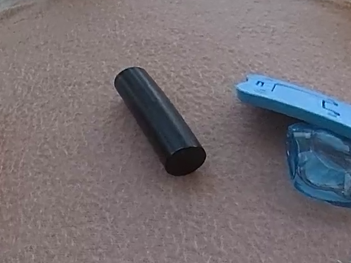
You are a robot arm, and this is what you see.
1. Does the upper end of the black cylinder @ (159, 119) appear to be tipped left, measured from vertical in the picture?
Yes.
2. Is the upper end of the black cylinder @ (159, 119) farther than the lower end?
Yes.
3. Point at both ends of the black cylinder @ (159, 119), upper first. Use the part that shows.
(123, 69) and (191, 172)
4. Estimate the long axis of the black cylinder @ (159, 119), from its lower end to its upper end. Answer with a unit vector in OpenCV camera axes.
(-0.40, -0.69, 0.60)
